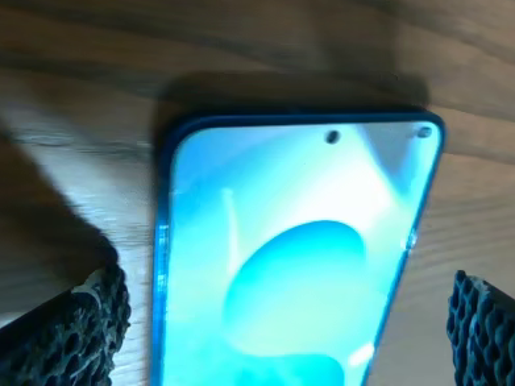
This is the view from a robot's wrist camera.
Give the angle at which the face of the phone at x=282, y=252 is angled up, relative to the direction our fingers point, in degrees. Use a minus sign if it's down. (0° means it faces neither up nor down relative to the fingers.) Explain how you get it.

Normal (right, down, forward): [0.39, 0.49, -0.77]
Fingers: [0.07, -0.53, 0.85]
Result: -1

